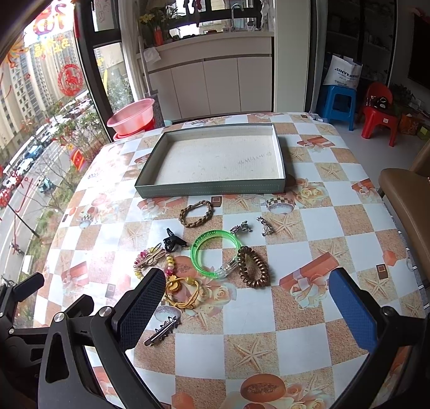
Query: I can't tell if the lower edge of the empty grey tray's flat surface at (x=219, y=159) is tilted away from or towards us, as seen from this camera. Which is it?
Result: towards
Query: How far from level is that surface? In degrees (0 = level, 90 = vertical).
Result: 0 degrees
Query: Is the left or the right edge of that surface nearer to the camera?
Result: right
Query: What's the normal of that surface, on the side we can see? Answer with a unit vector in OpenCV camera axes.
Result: x=-0.17, y=-0.63, z=-0.76
